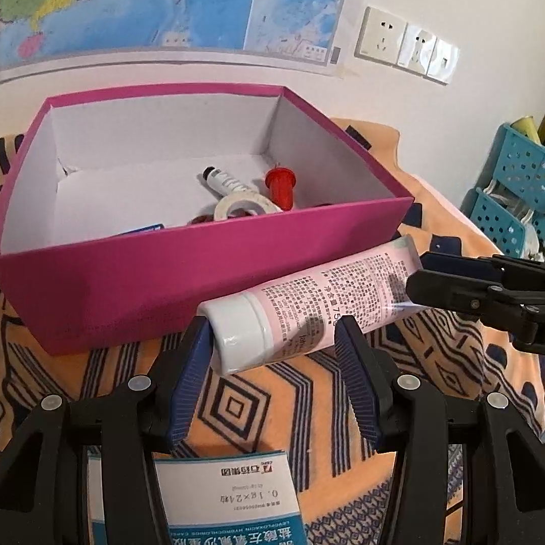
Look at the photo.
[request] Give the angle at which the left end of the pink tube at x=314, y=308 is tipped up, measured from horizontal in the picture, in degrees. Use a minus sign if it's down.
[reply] -21
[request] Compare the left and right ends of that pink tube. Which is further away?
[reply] right
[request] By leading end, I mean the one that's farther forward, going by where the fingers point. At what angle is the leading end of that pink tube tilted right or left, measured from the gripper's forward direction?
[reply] 58 degrees right
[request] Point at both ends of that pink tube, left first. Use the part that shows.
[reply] x=204, y=347 and x=421, y=262
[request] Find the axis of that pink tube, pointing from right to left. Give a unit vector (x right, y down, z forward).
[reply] [-0.84, 0.23, -0.49]
